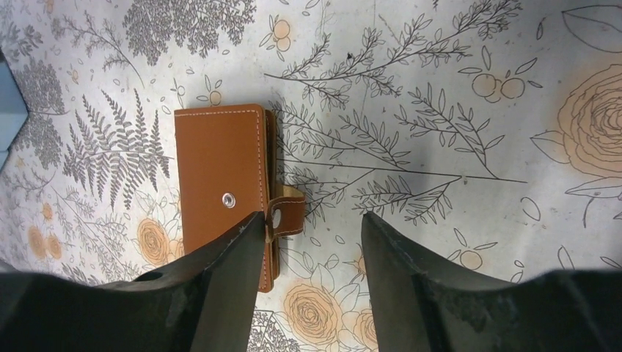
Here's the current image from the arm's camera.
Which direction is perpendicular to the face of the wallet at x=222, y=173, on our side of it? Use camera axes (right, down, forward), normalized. [-0.47, 0.16, -0.87]
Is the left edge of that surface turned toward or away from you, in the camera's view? away from me
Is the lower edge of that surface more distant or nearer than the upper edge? more distant
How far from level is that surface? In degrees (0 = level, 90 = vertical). 1 degree
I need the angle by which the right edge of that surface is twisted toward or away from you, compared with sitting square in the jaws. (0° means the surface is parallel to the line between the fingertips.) 27 degrees toward me
